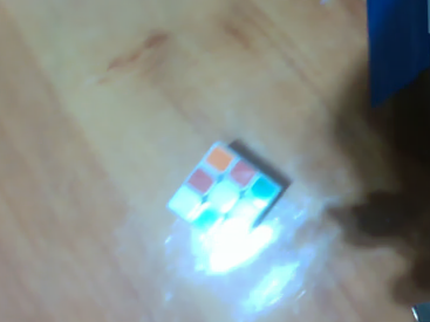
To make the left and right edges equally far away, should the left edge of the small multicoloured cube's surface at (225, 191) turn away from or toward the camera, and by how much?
turn it toward the camera by 7°
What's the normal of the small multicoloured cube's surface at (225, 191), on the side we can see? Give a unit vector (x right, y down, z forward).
[-0.14, -0.04, -0.99]
